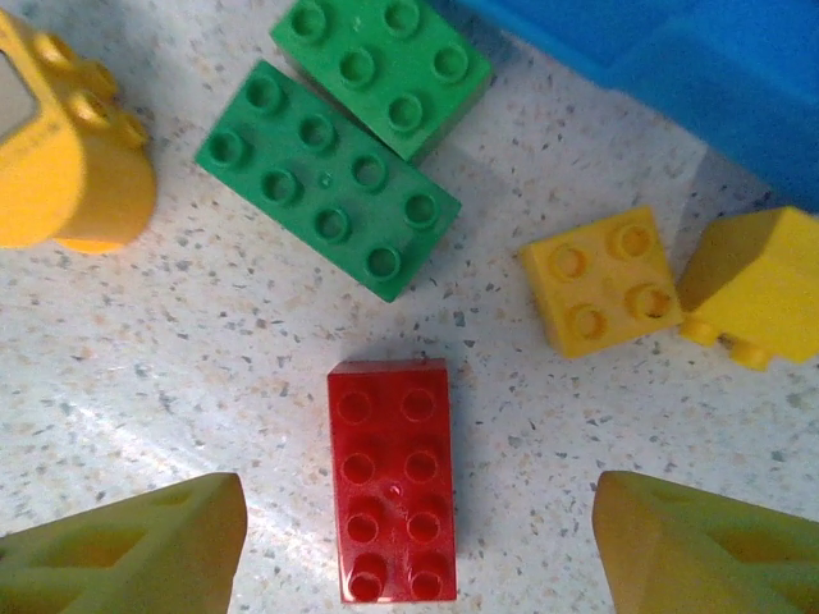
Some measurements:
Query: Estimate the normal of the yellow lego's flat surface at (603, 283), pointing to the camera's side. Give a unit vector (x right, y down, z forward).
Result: [-0.07, 0.06, -1.00]
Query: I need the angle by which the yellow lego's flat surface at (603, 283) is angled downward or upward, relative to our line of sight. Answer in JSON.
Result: {"direction": "down", "degrees": 1}
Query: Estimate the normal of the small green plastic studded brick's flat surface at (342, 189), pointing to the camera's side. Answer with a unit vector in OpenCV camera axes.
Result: [-0.05, 0.06, -1.00]
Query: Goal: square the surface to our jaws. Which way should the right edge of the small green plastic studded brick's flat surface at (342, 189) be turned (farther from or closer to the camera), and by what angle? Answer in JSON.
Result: {"turn": "farther", "degrees": 2}
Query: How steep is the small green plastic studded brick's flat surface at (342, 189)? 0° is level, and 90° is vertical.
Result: 1 deg.
